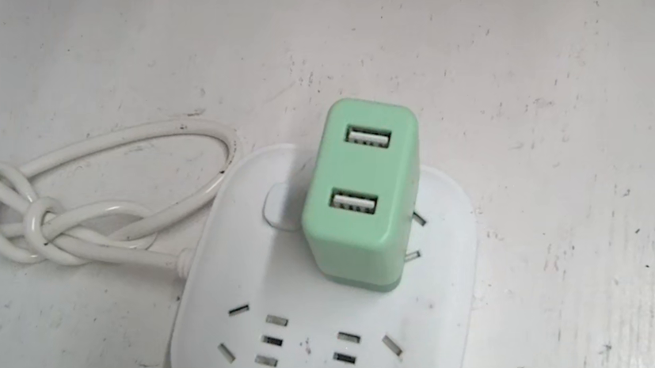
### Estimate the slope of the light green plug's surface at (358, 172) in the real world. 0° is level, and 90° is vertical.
2 deg.

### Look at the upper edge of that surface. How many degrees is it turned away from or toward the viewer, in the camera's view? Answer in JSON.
{"direction": "away", "degrees": 24}

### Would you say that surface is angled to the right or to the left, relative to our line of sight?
Left.

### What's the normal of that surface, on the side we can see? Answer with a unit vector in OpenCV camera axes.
[-0.20, -0.38, -0.90]

